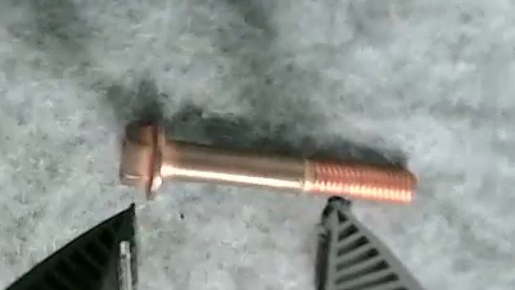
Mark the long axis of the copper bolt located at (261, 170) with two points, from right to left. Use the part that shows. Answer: (416, 186) and (121, 155)
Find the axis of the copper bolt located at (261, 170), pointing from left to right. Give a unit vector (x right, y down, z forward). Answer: x=0.97, y=0.11, z=0.20
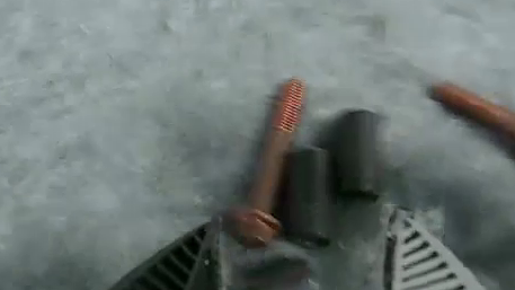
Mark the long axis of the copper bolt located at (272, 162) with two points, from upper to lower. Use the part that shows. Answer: (295, 78) and (248, 245)
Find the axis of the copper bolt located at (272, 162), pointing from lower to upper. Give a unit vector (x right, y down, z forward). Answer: x=0.25, y=-0.81, z=0.53
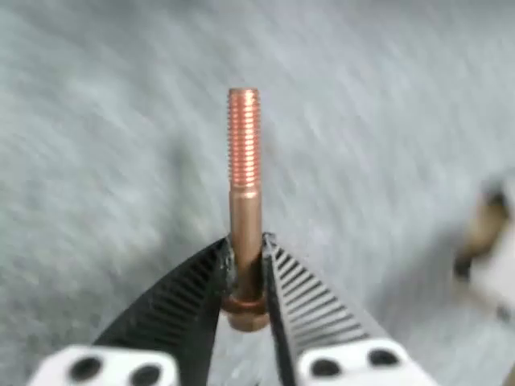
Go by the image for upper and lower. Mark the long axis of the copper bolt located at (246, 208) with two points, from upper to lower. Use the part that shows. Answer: (243, 88) and (250, 330)
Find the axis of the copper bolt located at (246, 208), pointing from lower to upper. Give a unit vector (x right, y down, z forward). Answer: x=-0.02, y=-0.97, z=-0.22
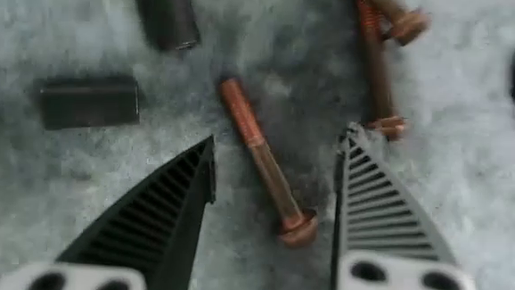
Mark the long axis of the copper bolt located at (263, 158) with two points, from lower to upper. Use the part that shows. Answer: (304, 243) and (225, 79)
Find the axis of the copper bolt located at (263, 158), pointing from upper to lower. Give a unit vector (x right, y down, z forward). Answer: x=0.44, y=0.90, z=-0.01
